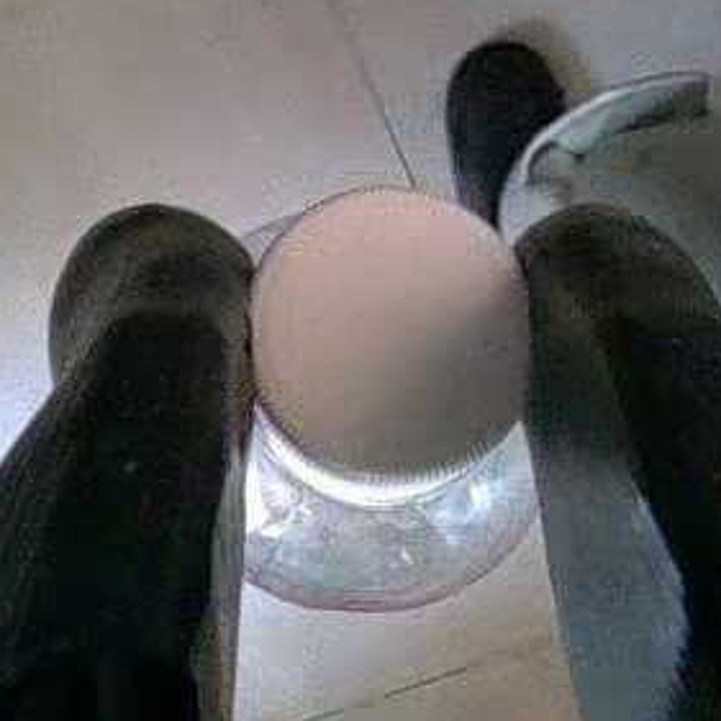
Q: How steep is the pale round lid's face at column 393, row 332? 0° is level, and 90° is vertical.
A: 34°
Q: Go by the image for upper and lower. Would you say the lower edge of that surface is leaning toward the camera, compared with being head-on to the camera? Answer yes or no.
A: yes
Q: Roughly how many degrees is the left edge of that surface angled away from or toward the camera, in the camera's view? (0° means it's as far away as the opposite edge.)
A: toward by 5°
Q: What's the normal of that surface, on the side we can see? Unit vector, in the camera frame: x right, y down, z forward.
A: x=0.06, y=-0.25, z=-0.97
